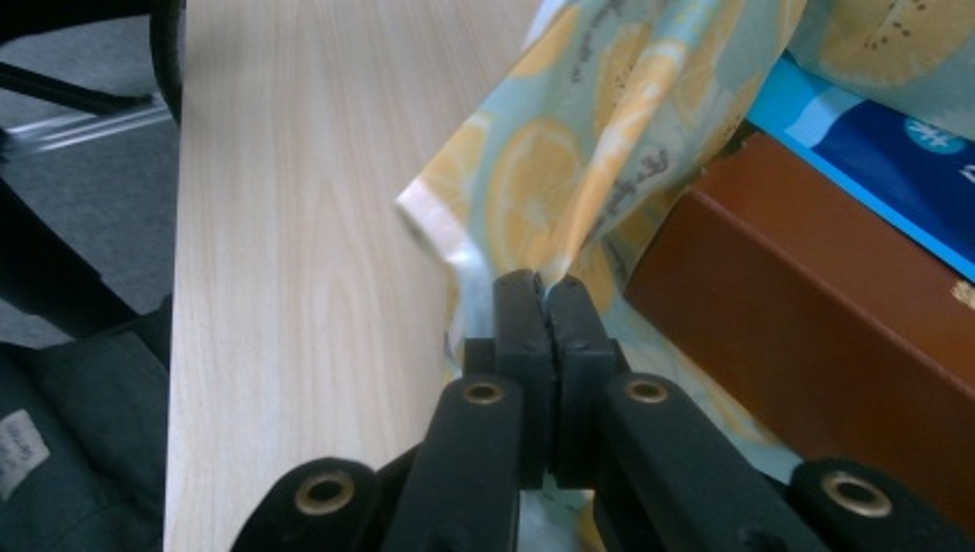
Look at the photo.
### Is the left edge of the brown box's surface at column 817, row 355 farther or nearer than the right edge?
Farther

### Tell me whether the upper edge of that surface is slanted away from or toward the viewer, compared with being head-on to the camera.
Toward

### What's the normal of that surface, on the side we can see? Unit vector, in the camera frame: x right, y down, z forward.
x=-0.75, y=0.46, z=-0.48

